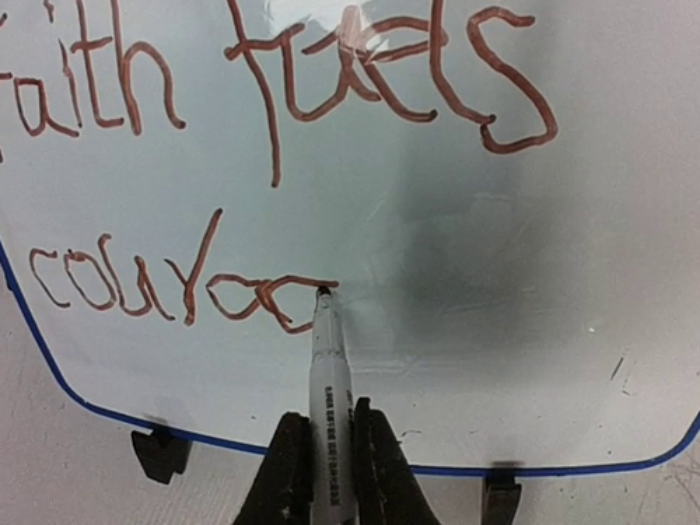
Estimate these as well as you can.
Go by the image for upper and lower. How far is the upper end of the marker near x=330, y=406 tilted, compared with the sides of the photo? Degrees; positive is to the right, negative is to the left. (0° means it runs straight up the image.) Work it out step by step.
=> Ends: upper x=325, y=287; lower x=335, y=524
Result: -2
